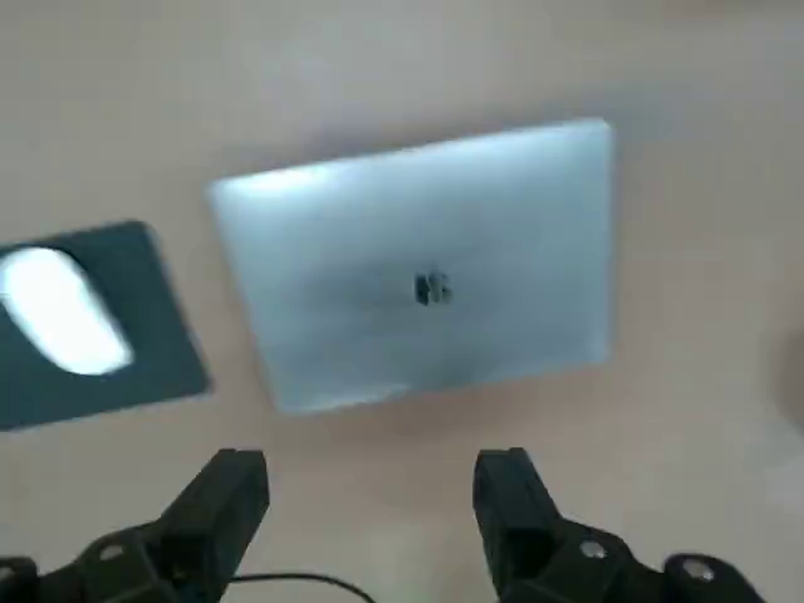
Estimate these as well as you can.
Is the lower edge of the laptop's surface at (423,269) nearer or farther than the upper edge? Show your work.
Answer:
Normal (right, down, forward): [0.05, 0.39, -0.92]
Result: Farther.
